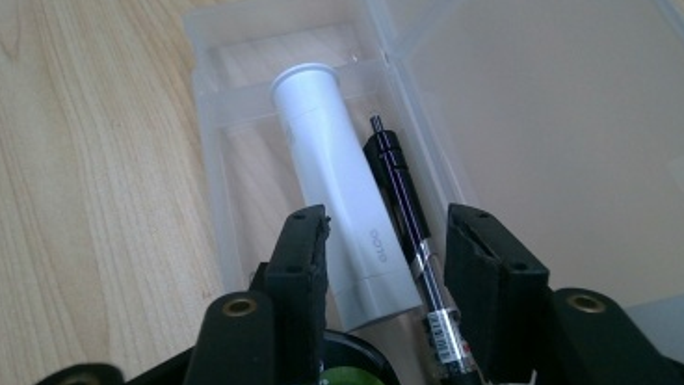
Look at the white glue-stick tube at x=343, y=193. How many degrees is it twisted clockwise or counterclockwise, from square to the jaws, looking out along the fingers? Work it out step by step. Ends: upper x=300, y=65; lower x=385, y=318
Axis, lower to upper (right, down, forward): (-0.29, -0.88, 0.38)
Fingers: (0.02, -0.27, 0.96)
Result: 22° CCW.
